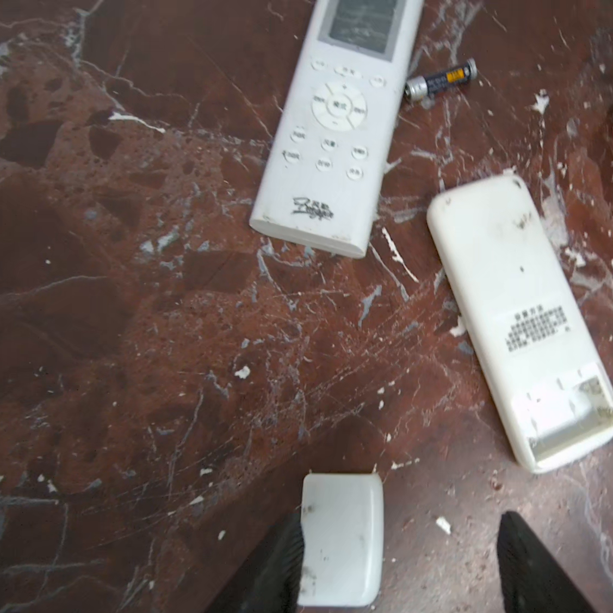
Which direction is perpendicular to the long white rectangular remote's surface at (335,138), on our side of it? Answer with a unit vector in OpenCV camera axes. (-0.12, -0.24, -0.96)
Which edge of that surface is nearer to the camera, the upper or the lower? The lower edge.
